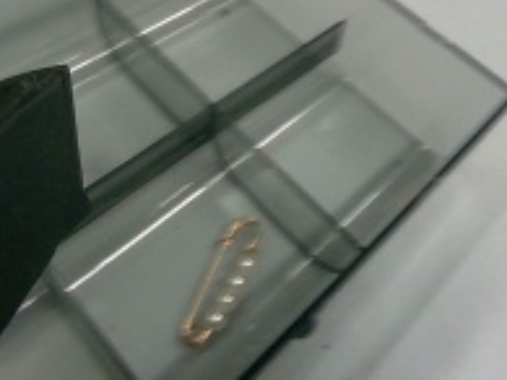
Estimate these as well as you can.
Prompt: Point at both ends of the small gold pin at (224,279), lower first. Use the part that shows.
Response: (192,346) and (254,218)

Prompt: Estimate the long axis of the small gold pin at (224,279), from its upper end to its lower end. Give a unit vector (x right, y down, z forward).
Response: [-0.41, 0.80, -0.45]

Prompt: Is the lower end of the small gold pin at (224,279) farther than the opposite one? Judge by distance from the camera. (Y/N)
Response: N

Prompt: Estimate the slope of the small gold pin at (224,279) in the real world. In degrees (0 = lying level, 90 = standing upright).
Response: 1 deg.

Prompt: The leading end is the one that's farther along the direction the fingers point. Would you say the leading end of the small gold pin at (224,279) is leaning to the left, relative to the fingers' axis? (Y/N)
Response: N

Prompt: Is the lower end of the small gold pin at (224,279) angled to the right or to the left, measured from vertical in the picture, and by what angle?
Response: To the left by 26 deg.

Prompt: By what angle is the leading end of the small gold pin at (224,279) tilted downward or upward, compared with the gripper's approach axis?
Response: Upward by 29 deg.

